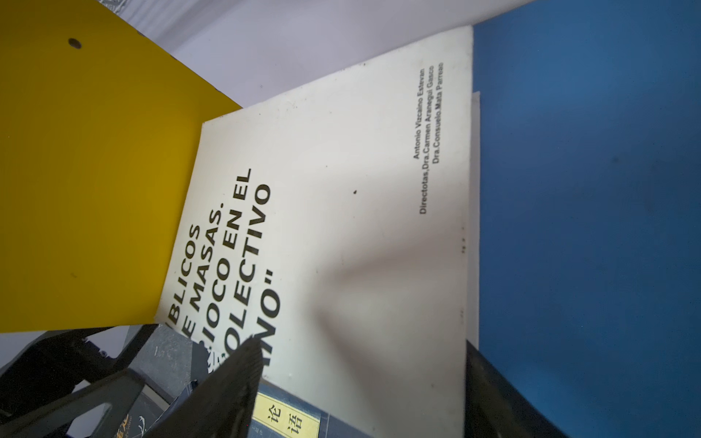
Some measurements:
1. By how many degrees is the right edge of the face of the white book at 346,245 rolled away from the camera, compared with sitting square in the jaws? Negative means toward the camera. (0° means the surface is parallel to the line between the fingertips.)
-32
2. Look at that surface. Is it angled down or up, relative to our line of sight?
Up.
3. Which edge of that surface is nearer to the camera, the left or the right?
Right.
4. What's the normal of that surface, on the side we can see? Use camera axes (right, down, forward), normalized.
(-0.54, -0.21, -0.81)
